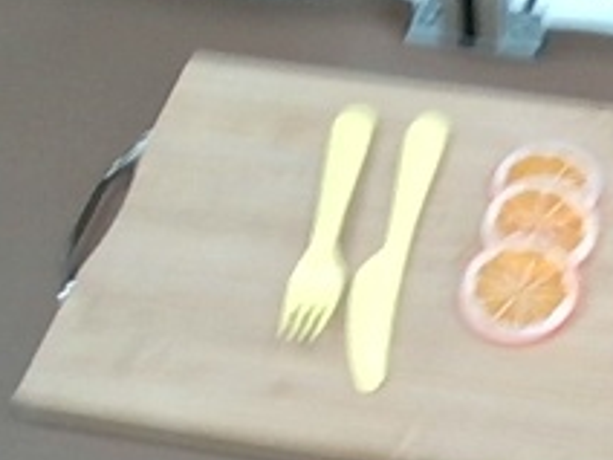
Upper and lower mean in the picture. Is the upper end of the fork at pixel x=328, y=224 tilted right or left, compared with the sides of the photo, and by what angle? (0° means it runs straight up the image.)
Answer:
Right by 13°.
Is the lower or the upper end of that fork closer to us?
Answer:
Lower.
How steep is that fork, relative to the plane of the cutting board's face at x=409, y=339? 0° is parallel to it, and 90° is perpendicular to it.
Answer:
0°.
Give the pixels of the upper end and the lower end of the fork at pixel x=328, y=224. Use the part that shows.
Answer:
x=357, y=103 and x=300, y=344
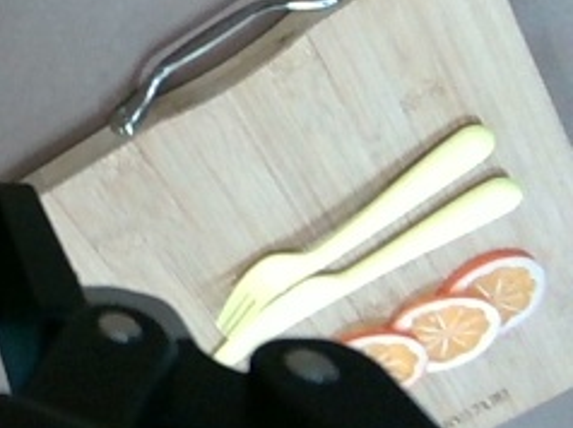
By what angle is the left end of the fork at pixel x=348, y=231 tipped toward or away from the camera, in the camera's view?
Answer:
0°.
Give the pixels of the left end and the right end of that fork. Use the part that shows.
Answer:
x=211, y=320 and x=495, y=136
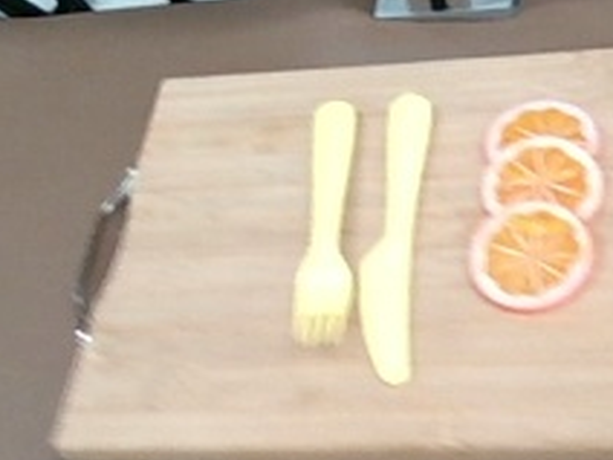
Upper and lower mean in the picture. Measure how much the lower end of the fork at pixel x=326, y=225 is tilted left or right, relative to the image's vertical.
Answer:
Left by 4°.
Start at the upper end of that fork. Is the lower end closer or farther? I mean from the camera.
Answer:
Closer.
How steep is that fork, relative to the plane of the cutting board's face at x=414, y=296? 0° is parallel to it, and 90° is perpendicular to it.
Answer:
0°.
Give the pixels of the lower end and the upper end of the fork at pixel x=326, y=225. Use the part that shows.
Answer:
x=317, y=346 and x=336, y=101
